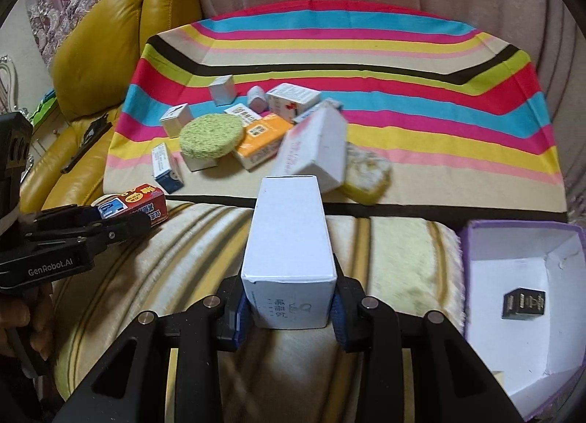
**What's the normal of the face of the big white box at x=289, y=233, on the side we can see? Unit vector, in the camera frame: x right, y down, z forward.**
(0.00, -0.78, -0.63)

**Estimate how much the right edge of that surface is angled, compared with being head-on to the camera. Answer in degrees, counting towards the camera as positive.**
1

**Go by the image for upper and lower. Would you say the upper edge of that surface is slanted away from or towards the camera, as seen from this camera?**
away from the camera

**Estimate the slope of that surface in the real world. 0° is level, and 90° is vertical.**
20 deg

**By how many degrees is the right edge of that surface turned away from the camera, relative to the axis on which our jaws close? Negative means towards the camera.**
-1

